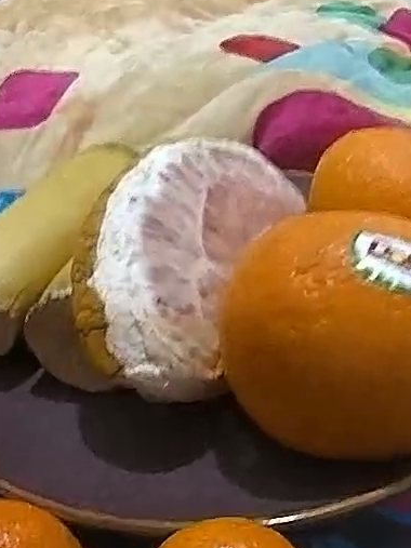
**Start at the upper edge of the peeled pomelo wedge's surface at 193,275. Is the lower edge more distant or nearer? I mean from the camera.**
Nearer

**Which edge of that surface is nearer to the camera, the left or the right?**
The left edge

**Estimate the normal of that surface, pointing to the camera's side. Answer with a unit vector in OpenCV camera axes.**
[0.59, -0.47, -0.65]

